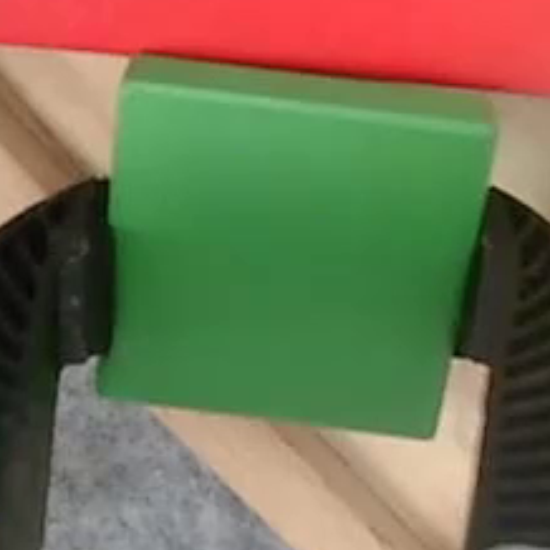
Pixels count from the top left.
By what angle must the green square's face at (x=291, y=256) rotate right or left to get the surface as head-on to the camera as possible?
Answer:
0 degrees
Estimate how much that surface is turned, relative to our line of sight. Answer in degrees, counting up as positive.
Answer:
-28
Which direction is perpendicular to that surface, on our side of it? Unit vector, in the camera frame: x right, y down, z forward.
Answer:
[-0.02, 0.48, -0.88]
